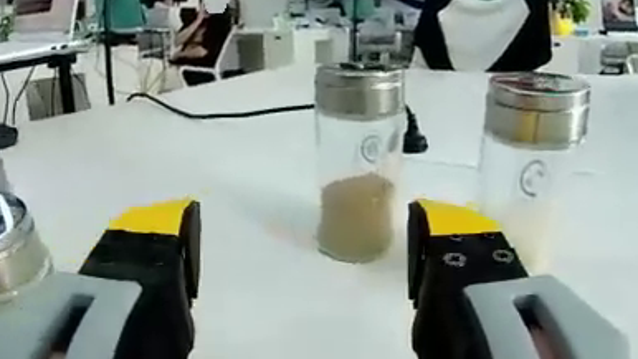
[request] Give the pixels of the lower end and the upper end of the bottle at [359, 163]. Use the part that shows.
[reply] [359, 262] and [355, 63]
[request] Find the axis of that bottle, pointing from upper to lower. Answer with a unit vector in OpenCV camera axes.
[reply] [0.06, 0.90, 0.43]
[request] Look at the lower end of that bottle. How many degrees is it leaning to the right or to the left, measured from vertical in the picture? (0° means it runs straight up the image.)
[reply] 1 degree right
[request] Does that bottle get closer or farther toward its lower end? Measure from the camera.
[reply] farther
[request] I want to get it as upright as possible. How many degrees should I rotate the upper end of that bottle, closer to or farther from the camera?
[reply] turn it 1 degree closer to the camera
